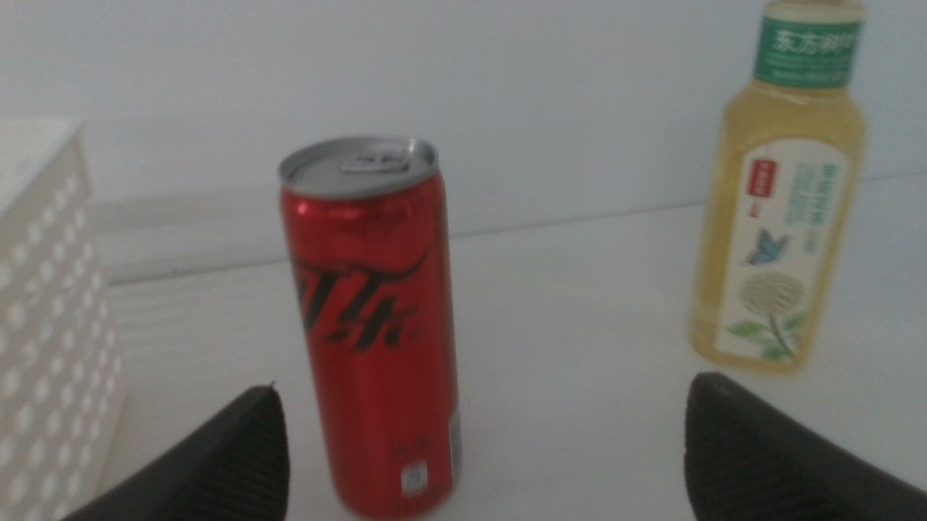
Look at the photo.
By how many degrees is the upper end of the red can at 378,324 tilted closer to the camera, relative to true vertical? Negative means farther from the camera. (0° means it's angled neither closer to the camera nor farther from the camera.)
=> 1
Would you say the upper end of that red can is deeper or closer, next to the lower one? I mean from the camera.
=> Closer.
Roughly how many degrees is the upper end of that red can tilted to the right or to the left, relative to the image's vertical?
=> 8° left.
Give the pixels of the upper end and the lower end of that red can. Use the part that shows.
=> 352,137 and 405,519
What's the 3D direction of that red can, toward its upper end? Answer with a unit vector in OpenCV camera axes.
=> x=-0.04, y=-0.85, z=-0.53
